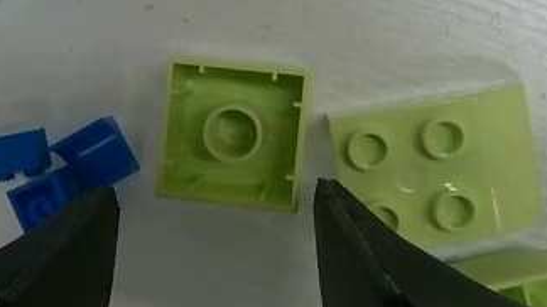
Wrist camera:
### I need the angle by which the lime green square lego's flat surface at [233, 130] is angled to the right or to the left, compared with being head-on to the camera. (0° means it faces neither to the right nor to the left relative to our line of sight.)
To the left by 8 degrees

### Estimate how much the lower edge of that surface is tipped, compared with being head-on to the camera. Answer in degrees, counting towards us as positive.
-5

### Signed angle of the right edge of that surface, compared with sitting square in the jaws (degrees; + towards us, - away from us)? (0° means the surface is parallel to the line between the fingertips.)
7

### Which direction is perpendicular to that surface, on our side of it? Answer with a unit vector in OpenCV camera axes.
x=-0.07, y=0.12, z=-0.99

